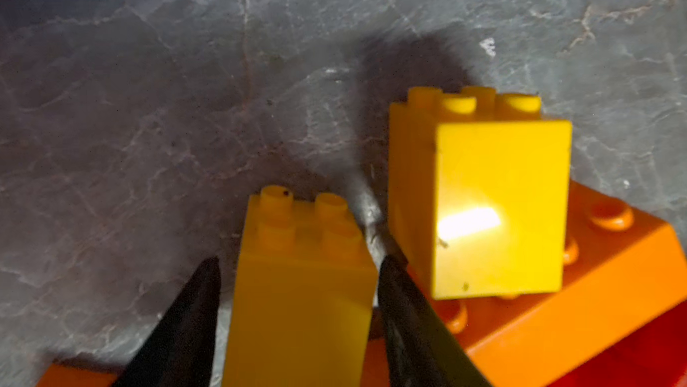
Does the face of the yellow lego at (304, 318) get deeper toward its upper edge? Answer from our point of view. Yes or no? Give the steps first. Normal (right, down, forward): [0.19, 0.37, -0.91]
Result: no
